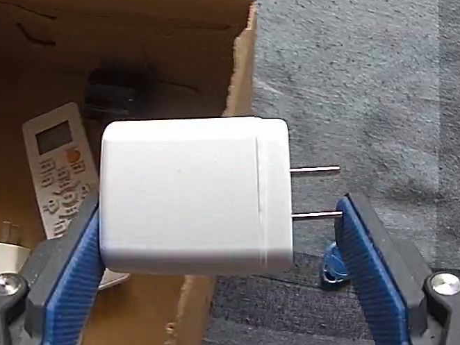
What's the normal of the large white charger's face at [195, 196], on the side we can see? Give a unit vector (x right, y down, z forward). (-0.02, -0.21, -0.98)
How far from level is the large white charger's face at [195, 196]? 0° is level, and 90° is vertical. 3 degrees.
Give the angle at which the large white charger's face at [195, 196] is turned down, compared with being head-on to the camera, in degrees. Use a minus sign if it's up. -9
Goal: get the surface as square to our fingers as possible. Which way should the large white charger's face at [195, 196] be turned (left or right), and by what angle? Turn it right by 2 degrees.
